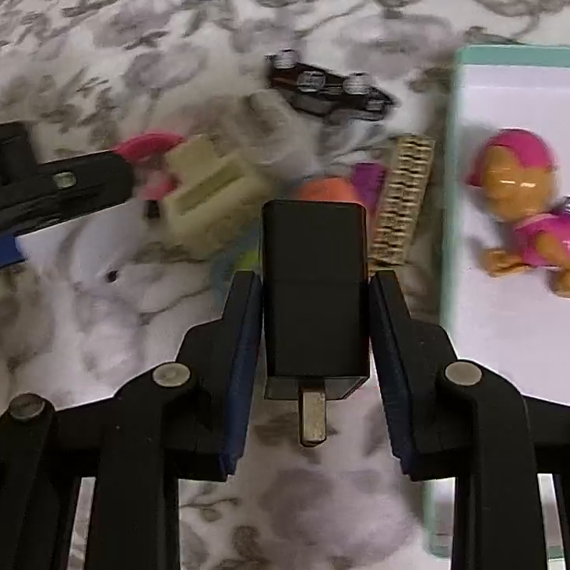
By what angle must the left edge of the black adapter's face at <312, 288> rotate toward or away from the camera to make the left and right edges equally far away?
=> Turn it away from the camera by 9 deg
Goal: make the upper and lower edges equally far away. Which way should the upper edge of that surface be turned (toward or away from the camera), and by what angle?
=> Turn it toward the camera by 7 deg
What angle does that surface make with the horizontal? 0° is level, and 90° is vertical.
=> 23 deg
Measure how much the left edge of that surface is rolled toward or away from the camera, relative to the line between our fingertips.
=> Toward by 8 deg
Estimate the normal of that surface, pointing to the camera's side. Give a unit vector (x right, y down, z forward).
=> (0.10, -0.13, -0.99)
